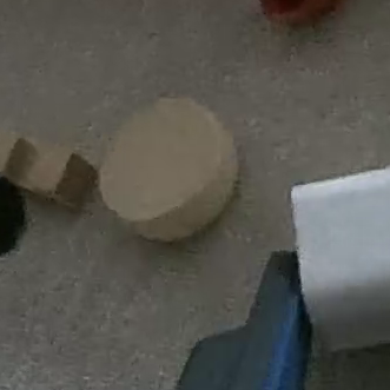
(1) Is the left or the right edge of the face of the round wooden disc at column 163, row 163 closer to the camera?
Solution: right
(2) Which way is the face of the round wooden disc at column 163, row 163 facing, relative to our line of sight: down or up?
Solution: up
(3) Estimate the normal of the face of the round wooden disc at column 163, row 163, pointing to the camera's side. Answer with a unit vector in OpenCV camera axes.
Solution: (-0.48, -0.42, -0.77)
